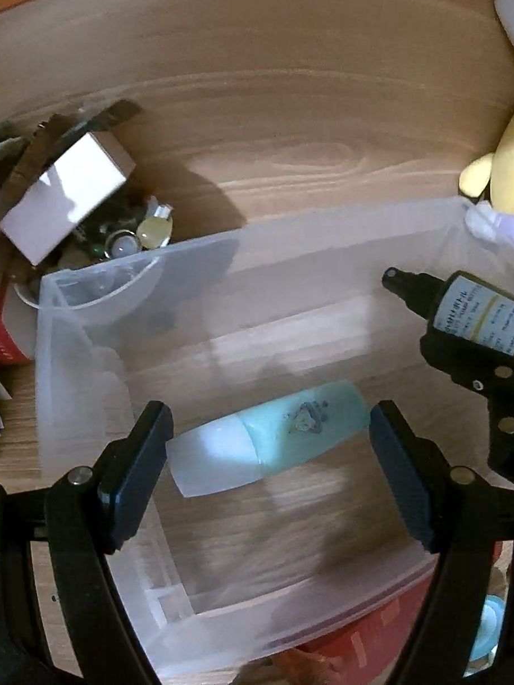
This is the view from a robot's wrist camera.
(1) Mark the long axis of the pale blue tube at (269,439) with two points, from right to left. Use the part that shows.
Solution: (364,396) and (172,476)
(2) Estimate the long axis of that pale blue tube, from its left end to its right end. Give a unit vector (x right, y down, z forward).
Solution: x=0.91, y=-0.32, z=0.26
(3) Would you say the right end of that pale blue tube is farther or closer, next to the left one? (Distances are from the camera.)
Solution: Farther.
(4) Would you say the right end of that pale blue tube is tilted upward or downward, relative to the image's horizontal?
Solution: Up.
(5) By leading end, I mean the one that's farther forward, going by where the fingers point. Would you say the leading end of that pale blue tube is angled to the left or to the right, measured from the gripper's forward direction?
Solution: Right.
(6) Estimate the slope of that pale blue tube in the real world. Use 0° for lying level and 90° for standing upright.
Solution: 2°.
